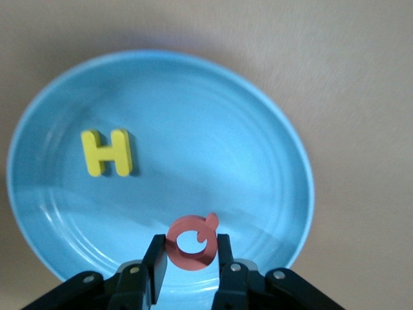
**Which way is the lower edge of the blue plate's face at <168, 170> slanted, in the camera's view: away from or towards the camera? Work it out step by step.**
Normal (right, down, forward): (-0.02, 0.33, -0.95)
Result: Away

